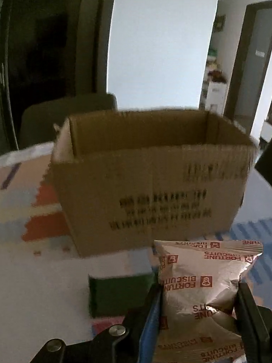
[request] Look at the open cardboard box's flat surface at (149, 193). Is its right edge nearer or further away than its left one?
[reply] further away
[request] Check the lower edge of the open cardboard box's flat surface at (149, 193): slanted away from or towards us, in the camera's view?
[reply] away from us
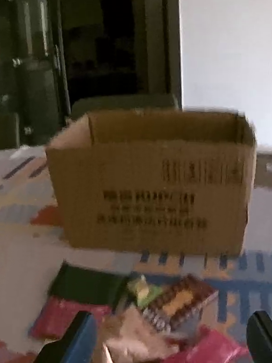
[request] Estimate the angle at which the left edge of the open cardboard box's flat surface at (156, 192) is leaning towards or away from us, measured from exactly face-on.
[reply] 11 degrees away from us
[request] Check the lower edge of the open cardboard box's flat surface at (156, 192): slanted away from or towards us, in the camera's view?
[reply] away from us
